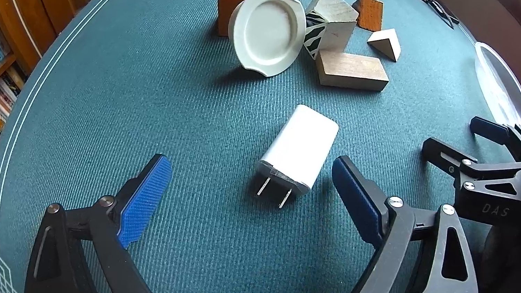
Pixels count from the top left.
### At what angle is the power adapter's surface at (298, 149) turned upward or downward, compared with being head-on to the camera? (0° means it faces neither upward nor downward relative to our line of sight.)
Up by 24°

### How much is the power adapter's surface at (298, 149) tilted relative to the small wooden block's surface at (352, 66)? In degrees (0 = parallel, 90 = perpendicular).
3°

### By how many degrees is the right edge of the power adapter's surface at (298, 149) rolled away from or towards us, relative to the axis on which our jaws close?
Away by 4°

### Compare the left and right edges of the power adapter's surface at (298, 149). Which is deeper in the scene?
Right

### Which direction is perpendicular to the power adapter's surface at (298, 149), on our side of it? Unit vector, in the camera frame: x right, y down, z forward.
x=0.12, y=-0.39, z=-0.91

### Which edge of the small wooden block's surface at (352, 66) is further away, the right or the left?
Right

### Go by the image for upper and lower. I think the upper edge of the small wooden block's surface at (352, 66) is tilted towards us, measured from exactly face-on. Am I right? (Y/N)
N

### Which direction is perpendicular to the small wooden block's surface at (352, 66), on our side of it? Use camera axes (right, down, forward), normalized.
x=0.07, y=-0.37, z=-0.93

